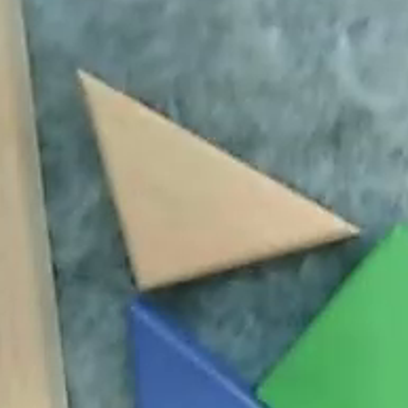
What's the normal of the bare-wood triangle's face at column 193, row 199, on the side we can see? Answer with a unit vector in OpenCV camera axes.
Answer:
x=-0.14, y=-0.08, z=-0.99
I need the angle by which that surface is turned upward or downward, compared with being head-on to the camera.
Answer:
up by 5°
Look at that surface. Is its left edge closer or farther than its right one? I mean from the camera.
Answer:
farther
